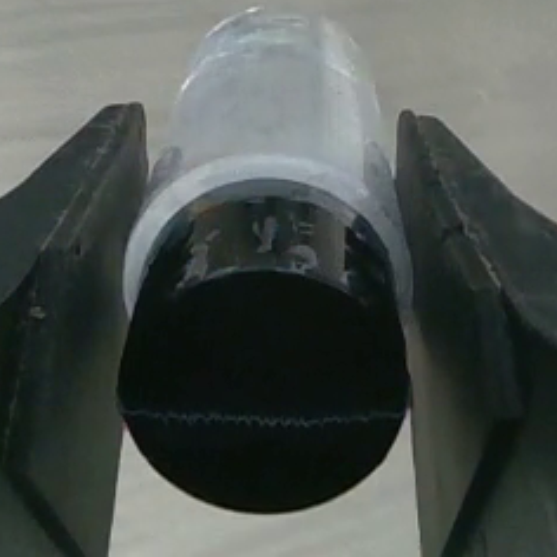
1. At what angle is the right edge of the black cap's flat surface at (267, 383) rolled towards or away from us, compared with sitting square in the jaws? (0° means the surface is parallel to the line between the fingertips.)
Towards by 1°
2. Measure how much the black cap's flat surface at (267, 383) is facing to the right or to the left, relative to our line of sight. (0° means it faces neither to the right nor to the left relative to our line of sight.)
Left by 2°
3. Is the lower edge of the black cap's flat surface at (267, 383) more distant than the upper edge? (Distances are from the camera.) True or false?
True
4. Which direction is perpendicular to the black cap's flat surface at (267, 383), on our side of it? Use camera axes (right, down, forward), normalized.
(-0.02, 0.45, -0.89)
